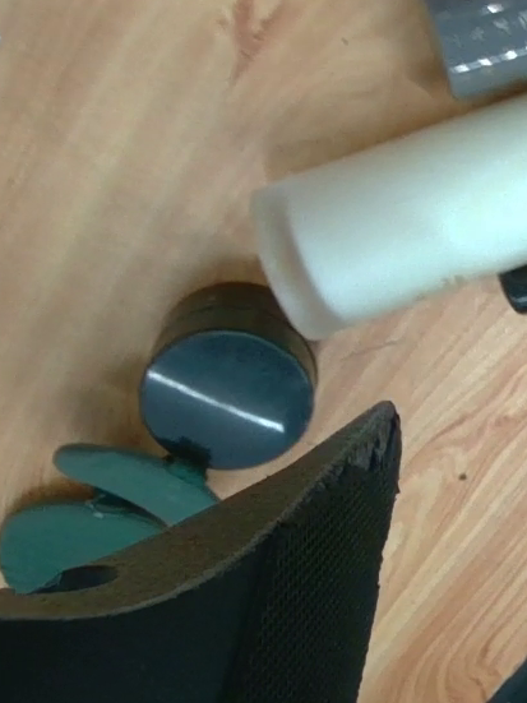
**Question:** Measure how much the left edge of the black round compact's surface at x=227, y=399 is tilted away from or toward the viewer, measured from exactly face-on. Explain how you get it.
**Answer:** Normal (right, down, forward): [-0.08, 0.46, -0.88]
Result: Away by 7°.

